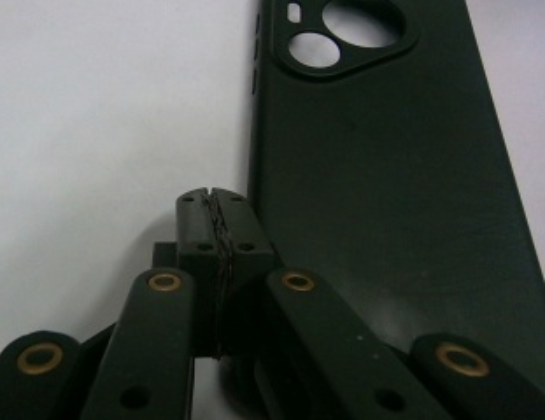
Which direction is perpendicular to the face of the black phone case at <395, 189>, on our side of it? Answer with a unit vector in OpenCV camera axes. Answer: [0.23, -0.42, -0.88]
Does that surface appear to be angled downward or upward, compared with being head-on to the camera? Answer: upward
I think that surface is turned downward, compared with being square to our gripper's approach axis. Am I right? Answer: no
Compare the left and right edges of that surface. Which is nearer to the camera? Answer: the left edge
